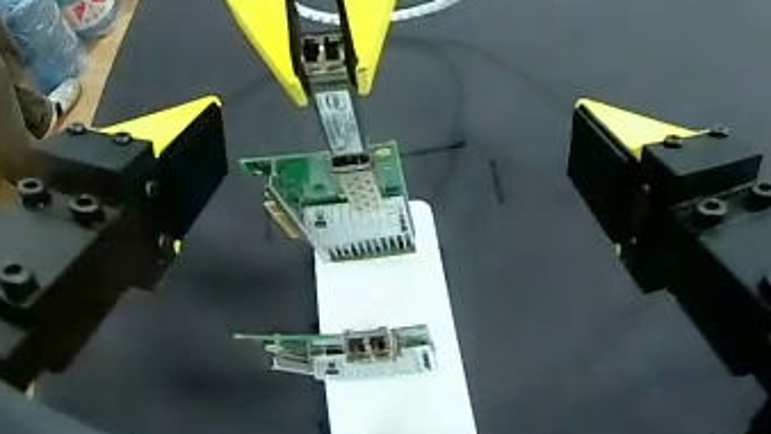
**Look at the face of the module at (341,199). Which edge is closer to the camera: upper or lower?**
the upper edge

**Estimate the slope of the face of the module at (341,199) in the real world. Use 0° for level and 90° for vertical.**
87°

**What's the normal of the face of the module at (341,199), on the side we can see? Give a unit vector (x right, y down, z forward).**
[0.13, 0.90, -0.41]

